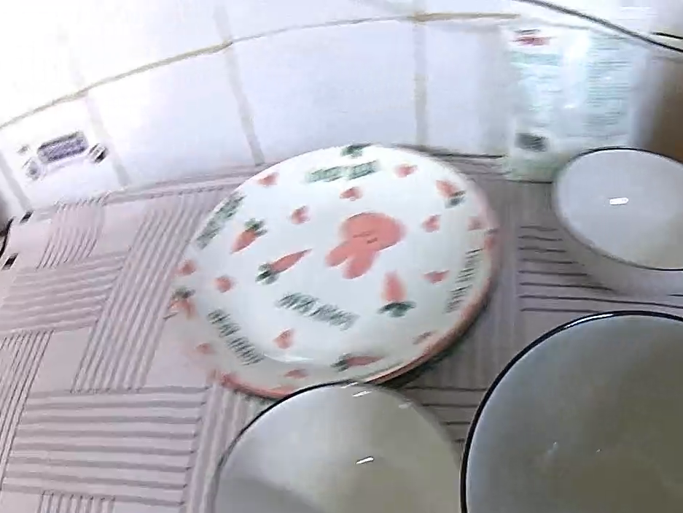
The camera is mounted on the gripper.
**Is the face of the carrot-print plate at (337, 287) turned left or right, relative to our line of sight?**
left

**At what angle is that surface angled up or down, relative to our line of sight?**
39 degrees up

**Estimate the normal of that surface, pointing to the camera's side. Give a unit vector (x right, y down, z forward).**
(-0.17, -0.66, -0.73)

